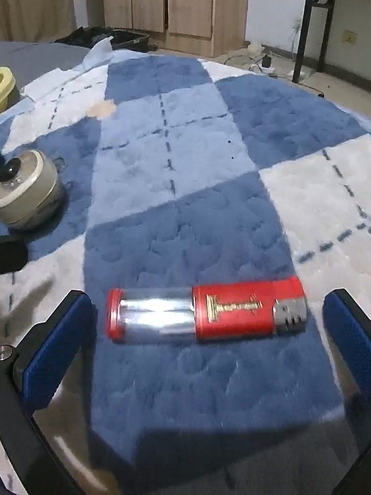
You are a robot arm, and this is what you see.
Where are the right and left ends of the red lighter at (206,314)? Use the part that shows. (307,299) and (105,320)
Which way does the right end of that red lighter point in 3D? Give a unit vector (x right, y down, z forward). x=0.99, y=-0.11, z=-0.10
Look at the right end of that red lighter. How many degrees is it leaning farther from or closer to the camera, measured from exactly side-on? 4 degrees closer.
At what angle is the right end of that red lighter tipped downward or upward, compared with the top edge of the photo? 6 degrees up.
